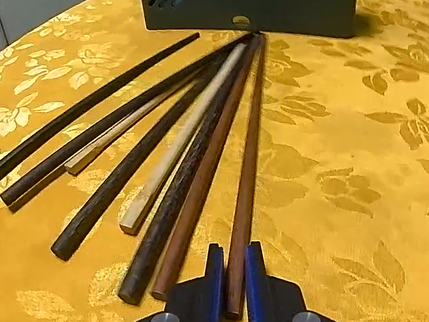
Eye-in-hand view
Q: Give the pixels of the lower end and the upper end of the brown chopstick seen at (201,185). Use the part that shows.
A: (159,299) and (244,71)
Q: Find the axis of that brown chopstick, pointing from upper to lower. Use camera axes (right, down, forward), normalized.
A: (-0.24, 0.65, -0.72)
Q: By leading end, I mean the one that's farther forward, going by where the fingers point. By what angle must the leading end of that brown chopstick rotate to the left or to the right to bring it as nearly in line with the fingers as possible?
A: Turn it 14 deg left
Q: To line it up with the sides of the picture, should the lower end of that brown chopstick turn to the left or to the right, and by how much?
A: Turn it 20 deg right
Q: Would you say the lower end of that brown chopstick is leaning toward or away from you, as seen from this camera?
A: Toward
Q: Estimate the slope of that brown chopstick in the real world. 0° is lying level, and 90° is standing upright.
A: 1 deg
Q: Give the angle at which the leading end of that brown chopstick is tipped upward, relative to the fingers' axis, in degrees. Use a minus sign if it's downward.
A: 28
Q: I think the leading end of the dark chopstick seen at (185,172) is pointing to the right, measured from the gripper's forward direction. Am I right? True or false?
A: True
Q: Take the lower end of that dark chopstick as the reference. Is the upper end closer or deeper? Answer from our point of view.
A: Deeper
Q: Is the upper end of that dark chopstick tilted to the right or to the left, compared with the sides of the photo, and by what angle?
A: 25 deg right
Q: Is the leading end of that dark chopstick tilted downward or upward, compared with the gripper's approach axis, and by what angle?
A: 28 deg up
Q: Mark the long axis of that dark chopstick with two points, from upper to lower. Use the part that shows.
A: (249,43) and (126,302)
